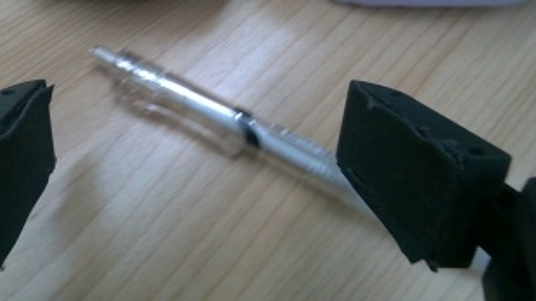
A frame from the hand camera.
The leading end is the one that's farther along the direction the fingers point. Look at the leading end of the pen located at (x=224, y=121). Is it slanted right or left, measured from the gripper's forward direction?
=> left
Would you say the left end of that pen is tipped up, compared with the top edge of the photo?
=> yes
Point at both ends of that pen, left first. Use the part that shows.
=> (x=88, y=58) and (x=376, y=191)
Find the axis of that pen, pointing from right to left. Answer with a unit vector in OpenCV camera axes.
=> [-0.90, -0.42, -0.09]
